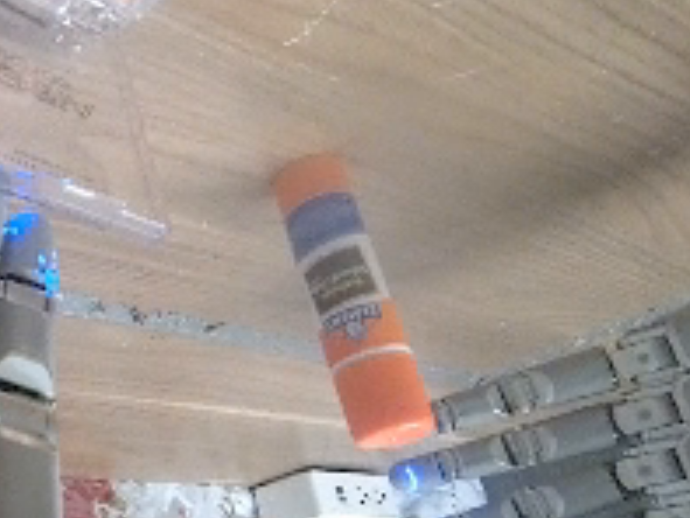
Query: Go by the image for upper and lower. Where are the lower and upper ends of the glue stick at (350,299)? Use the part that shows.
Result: (397,446) and (303,157)
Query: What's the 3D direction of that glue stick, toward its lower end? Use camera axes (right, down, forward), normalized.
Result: x=0.30, y=0.88, z=-0.37
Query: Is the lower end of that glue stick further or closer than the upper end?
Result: closer
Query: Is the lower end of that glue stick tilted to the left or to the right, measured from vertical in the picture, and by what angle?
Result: to the right by 18°
